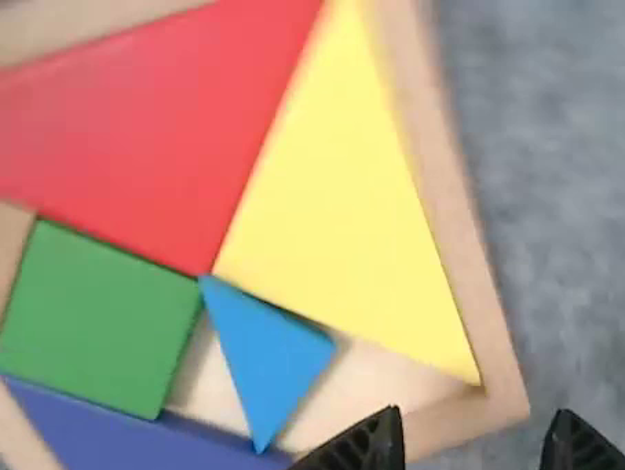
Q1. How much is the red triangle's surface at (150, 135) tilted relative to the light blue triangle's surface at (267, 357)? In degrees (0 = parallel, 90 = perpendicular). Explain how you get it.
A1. Normal (right, down, forward): (-0.01, 0.21, -0.98)
Other normal: (-0.01, 0.21, -0.98)
Result: 0°

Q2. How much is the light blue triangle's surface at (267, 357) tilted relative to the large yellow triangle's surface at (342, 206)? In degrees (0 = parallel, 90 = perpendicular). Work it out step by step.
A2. Normal (right, down, forward): (-0.01, 0.21, -0.98)
Other normal: (0.02, 0.21, -0.98)
Result: 2°

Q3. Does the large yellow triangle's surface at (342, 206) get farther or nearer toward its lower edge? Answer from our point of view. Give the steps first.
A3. Normal (right, down, forward): (0.02, 0.21, -0.98)
Result: farther

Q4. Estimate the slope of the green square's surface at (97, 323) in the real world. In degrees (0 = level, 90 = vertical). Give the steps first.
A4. Normal (right, down, forward): (0.00, 0.21, -0.98)
Up: (0.00, 0.23, -0.97)
Result: 1°

